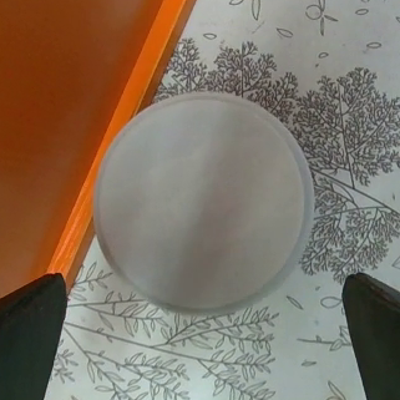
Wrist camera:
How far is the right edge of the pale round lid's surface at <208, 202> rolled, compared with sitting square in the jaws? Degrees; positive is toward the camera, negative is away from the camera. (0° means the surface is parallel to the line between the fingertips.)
8
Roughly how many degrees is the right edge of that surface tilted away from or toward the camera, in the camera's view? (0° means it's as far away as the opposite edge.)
9° toward the camera
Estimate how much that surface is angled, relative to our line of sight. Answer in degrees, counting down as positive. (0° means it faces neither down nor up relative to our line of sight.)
-5
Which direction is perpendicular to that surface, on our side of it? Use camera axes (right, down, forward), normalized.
x=-0.17, y=-0.08, z=-0.98
